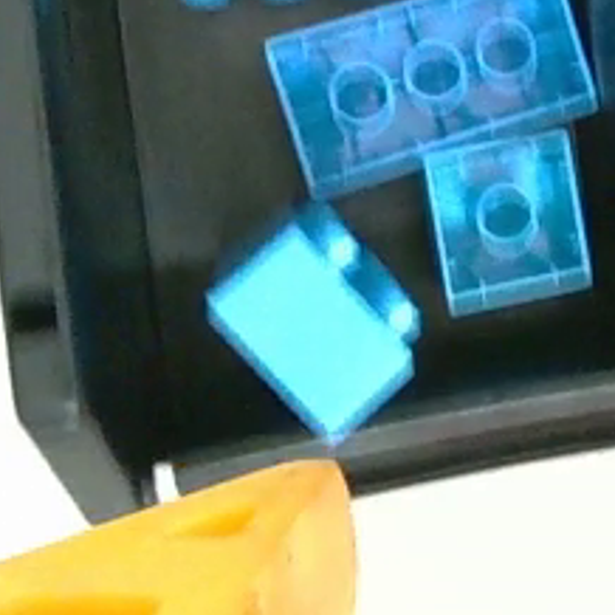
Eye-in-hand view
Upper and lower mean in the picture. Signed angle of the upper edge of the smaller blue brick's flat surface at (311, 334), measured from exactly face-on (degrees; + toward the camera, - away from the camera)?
10
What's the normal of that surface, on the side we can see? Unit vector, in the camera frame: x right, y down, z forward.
(0.02, 0.16, -0.99)
